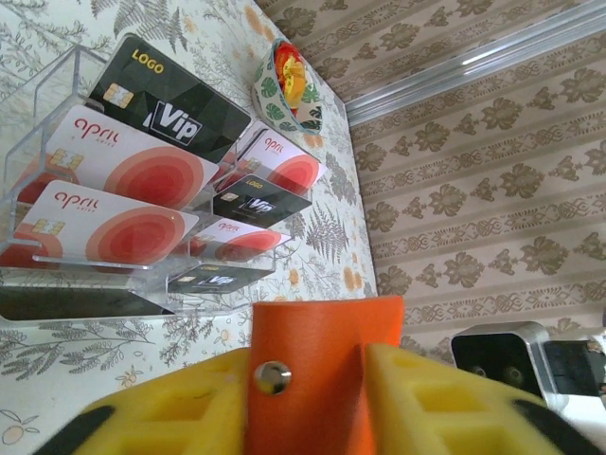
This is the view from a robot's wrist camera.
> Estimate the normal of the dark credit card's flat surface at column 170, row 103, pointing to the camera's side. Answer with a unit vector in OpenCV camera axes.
[0.59, 0.66, -0.46]
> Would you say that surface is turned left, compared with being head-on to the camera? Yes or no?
no
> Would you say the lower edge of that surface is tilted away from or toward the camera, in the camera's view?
away from the camera
